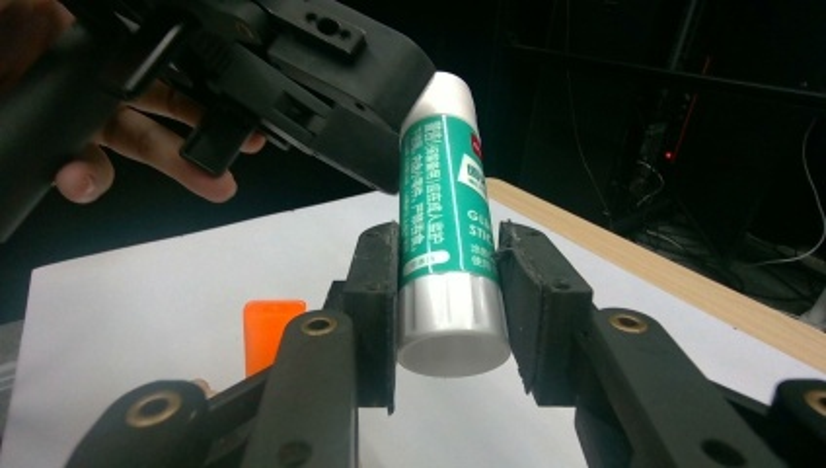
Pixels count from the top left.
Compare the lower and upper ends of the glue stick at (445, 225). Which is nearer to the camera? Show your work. Ends: upper (436, 73); lower (453, 376)
Axis, lower to upper (right, down, forward): (0.00, -0.83, 0.55)
Result: Lower
